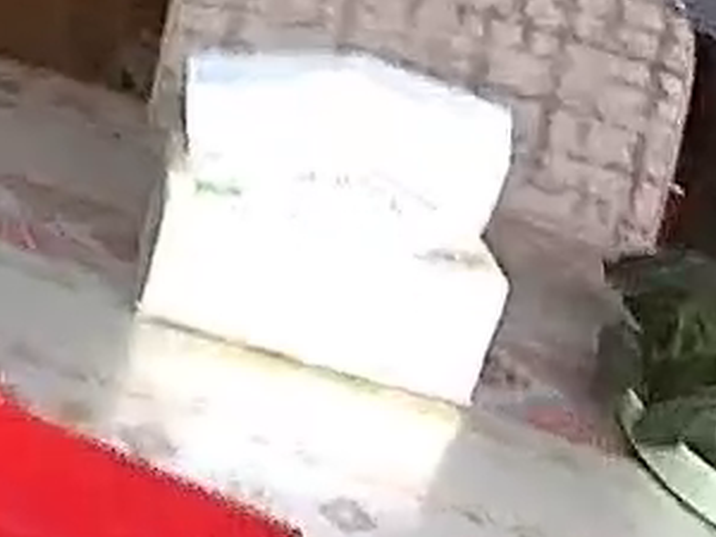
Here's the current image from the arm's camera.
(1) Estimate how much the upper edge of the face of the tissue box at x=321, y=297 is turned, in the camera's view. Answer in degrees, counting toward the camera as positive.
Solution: 21
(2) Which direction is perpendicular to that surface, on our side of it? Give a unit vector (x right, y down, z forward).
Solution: (0.14, 0.33, -0.93)
